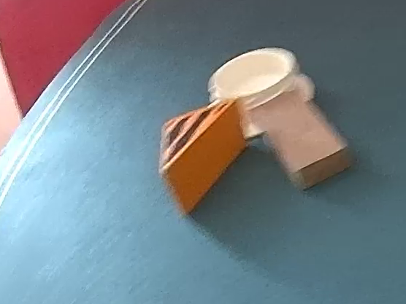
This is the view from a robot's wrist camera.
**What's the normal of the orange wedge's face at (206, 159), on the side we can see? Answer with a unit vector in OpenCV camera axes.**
(0.68, 0.24, -0.69)

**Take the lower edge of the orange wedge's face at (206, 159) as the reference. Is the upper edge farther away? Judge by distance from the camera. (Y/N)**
N

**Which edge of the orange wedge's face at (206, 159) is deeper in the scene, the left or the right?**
the right edge

